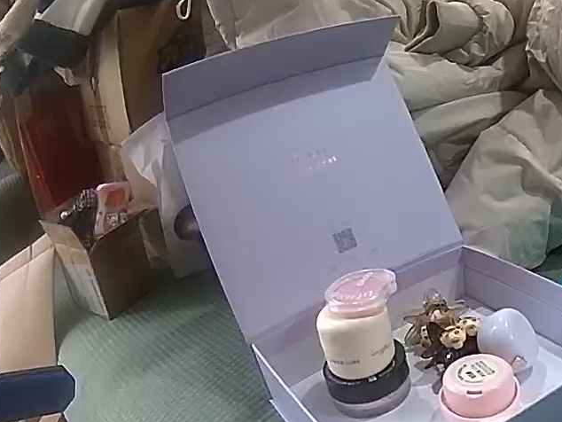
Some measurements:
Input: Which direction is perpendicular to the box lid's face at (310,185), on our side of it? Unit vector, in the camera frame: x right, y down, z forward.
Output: [0.13, -0.35, -0.93]
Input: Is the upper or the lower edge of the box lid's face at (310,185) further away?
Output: Upper
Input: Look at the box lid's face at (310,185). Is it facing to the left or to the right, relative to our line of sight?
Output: Right
